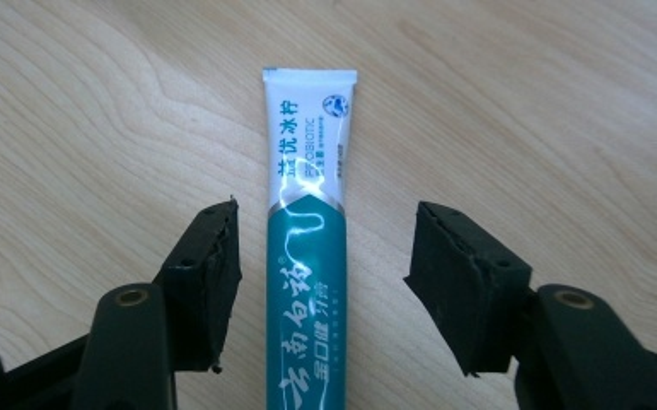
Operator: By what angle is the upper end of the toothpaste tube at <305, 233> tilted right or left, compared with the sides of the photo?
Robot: 0°.
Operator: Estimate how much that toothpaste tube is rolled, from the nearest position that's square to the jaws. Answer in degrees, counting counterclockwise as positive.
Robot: -1
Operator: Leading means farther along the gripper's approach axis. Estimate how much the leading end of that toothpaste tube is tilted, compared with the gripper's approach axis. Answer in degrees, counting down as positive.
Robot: -59
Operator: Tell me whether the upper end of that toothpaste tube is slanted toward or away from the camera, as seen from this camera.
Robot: Away.
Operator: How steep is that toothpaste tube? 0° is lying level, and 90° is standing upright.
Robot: 2°.
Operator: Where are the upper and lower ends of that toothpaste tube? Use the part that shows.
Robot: <306, 68> and <304, 409>
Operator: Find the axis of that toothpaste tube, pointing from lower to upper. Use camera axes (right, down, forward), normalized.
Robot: [-0.01, -0.97, 0.23]
